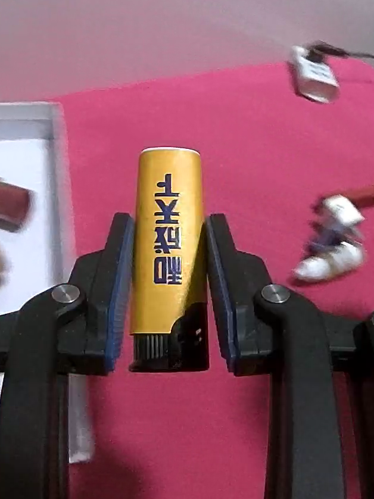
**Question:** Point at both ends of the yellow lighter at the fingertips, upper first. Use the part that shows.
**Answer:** x=169, y=147 and x=168, y=371

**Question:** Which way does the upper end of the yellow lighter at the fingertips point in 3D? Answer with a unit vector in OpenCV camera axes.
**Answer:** x=-0.02, y=-0.96, z=0.28

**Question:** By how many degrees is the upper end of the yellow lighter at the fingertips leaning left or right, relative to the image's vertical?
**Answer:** 0°

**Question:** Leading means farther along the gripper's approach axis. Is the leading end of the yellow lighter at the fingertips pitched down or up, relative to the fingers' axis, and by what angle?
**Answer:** up by 42°

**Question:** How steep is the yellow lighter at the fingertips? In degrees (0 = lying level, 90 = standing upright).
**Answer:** 21°

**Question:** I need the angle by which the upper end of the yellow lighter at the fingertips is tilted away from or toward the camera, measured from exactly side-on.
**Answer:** away from the camera by 16°

